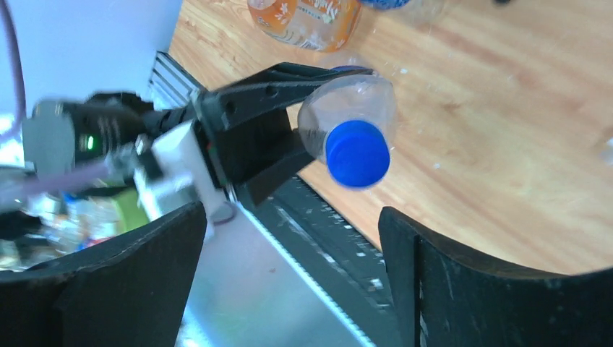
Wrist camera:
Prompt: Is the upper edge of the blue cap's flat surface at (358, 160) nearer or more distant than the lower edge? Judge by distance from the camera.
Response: nearer

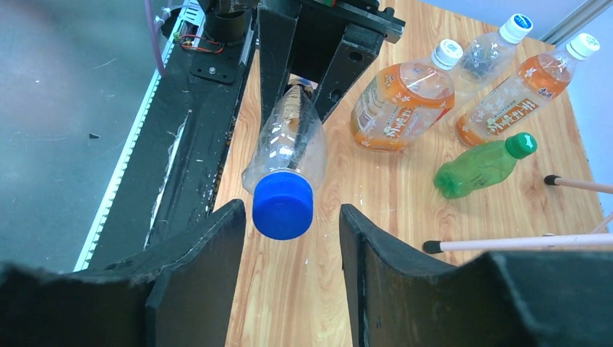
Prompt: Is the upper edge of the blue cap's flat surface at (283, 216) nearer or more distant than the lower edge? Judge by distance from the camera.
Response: nearer

